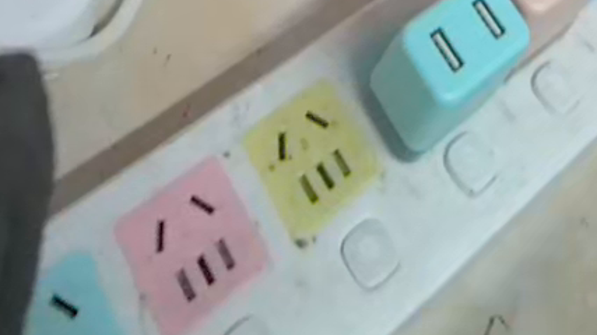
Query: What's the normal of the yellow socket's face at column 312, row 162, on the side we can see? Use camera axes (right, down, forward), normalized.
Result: (0.15, -0.37, -0.92)
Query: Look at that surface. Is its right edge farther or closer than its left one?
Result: Farther
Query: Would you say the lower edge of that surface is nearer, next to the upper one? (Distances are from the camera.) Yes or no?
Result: Yes
